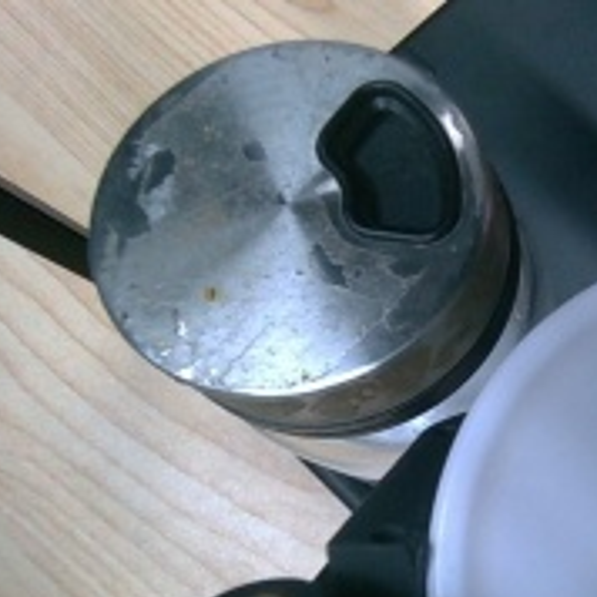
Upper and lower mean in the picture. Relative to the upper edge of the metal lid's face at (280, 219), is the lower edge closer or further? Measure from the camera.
Closer

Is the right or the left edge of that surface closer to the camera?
Right

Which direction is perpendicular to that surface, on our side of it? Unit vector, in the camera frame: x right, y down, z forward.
x=-0.40, y=-0.35, z=-0.85

